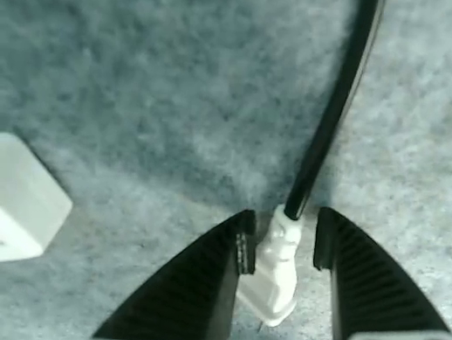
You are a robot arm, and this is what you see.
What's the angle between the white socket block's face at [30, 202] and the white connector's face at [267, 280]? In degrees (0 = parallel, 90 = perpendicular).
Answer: 76°.
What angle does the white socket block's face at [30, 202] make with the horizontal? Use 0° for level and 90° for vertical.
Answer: 89°.
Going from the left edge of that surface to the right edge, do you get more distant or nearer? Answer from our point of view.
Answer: More distant.
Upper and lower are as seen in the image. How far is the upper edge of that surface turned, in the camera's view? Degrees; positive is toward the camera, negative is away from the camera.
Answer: -11
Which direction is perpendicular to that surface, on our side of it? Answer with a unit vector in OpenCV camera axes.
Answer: (0.95, -0.16, -0.27)
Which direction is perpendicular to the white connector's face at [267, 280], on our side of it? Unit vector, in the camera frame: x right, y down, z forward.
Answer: (-0.40, 0.47, -0.78)
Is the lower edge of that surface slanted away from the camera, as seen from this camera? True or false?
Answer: True.
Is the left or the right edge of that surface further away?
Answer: Left.
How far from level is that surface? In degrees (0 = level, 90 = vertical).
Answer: 21°.
